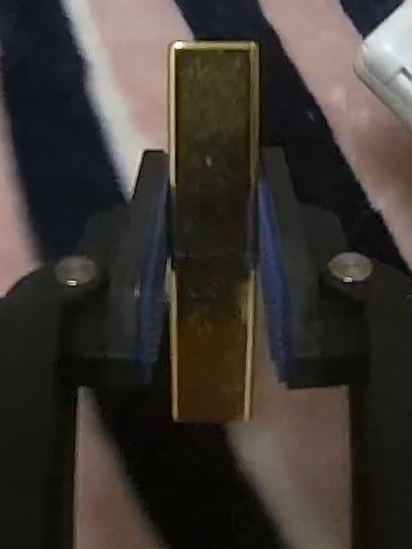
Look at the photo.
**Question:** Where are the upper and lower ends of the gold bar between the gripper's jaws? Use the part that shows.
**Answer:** [217, 43] and [207, 422]

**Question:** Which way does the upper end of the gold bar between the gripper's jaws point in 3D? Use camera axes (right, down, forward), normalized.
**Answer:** [0.02, -0.95, -0.31]

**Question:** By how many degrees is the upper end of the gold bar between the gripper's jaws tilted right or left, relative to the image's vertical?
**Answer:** right by 1 degree

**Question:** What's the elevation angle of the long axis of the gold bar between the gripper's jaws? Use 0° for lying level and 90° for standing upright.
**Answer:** 30 degrees

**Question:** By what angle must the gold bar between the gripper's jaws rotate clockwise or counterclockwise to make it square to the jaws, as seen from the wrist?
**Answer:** turn it counterclockwise by 1 degree

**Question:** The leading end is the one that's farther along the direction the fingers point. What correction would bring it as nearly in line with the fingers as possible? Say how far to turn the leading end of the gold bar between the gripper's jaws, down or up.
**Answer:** turn it down by 66 degrees

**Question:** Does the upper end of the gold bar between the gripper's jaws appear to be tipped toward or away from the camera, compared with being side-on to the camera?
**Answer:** toward

